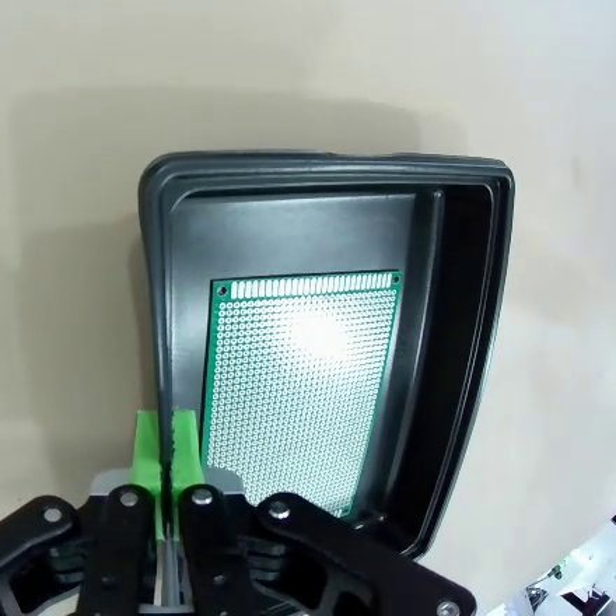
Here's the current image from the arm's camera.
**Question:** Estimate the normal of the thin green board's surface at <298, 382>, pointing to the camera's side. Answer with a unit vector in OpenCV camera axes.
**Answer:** (0.49, 0.33, -0.81)

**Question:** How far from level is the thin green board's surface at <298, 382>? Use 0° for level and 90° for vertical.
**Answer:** 1 degree.

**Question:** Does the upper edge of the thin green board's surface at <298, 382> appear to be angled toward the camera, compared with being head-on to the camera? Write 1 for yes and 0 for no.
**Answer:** 1

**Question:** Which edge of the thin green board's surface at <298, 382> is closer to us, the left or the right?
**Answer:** Left.

